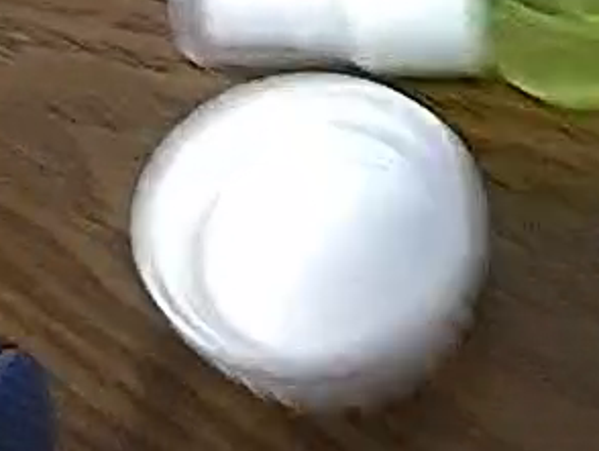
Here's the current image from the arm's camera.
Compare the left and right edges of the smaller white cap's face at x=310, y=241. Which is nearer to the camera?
right

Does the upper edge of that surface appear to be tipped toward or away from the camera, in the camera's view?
away

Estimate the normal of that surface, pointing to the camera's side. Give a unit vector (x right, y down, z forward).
[-0.22, -0.47, -0.86]

